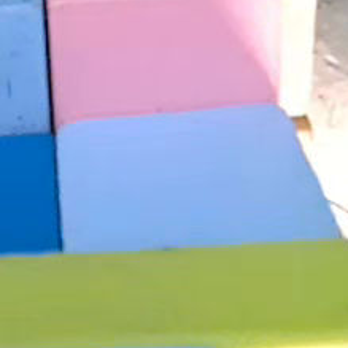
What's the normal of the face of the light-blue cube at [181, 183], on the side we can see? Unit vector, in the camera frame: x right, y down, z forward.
(0.00, -0.83, -0.56)

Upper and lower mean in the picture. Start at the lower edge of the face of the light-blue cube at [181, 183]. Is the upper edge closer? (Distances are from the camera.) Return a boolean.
false

